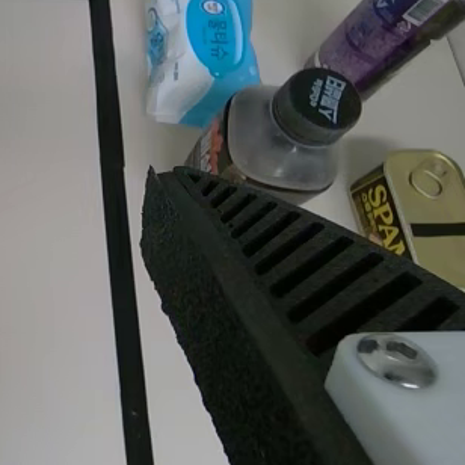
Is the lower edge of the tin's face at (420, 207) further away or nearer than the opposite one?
nearer
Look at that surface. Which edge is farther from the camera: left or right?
right
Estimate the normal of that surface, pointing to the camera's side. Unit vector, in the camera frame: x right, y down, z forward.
x=0.38, y=-0.28, z=-0.88
